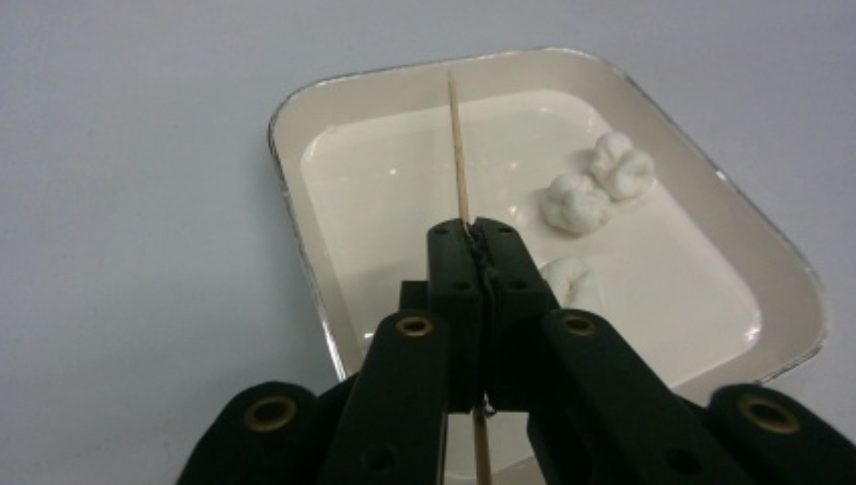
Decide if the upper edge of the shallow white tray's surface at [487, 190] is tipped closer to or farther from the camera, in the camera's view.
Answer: Farther.
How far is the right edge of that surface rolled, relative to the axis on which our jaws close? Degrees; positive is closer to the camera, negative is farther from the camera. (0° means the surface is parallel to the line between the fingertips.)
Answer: -6
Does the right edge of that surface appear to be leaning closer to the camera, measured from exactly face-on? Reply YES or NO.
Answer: NO
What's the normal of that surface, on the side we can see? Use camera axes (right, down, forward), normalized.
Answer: [0.10, -0.54, -0.83]
